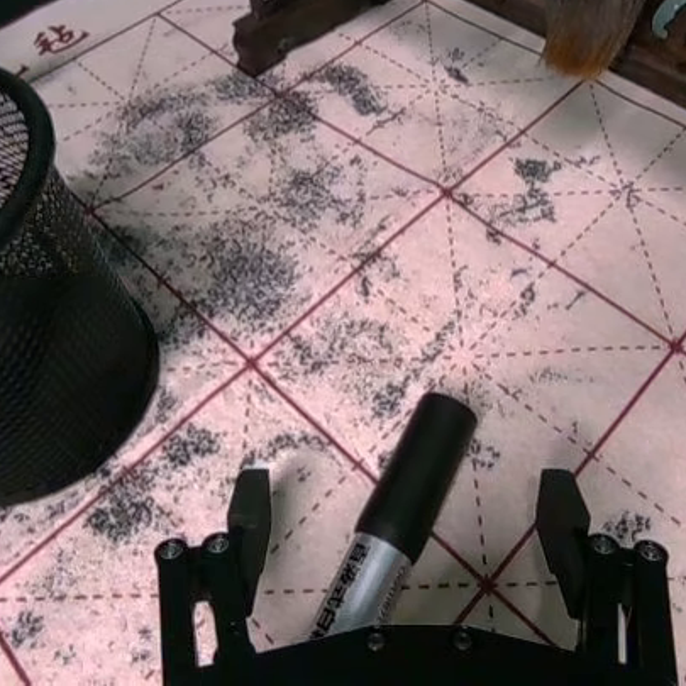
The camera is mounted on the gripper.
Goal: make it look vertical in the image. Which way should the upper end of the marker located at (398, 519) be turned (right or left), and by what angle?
turn it left by 27°

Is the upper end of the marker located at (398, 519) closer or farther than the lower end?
farther

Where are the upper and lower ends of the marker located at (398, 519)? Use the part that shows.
(457, 400) and (332, 650)

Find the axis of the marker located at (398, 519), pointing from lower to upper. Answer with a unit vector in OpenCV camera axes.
[0.49, -0.79, 0.37]

